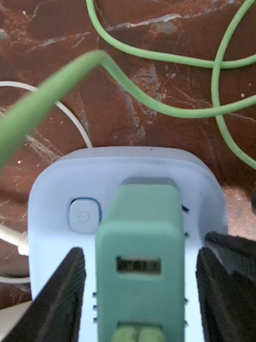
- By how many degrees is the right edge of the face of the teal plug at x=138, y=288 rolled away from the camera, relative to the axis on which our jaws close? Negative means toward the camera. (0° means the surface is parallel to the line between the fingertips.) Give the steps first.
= Normal (right, down, forward): x=-0.12, y=0.20, z=-0.97
Line between the fingertips: x=1.00, y=0.00, z=-0.04
Result: -5
